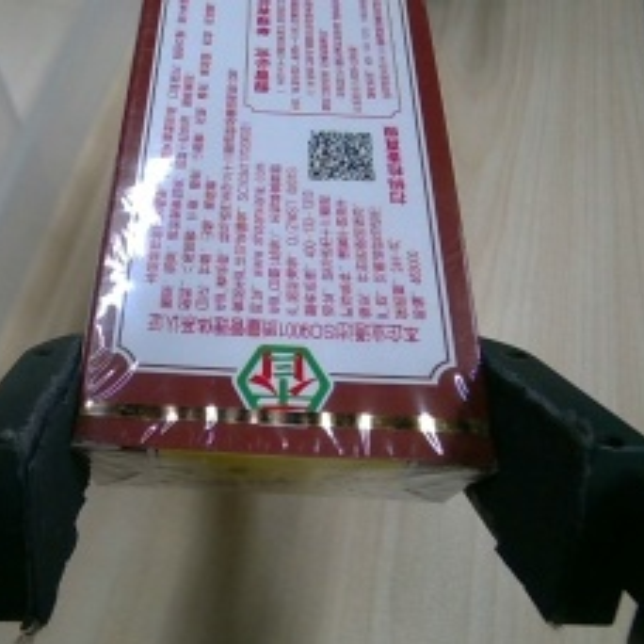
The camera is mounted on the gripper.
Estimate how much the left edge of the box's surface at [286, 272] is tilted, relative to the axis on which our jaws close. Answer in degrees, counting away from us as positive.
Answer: 0
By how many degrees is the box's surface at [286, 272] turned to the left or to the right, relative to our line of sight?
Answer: 7° right
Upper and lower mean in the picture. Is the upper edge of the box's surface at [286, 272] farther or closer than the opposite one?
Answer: Farther
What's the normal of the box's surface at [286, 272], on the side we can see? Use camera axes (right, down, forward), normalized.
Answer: [0.16, -0.42, -0.89]
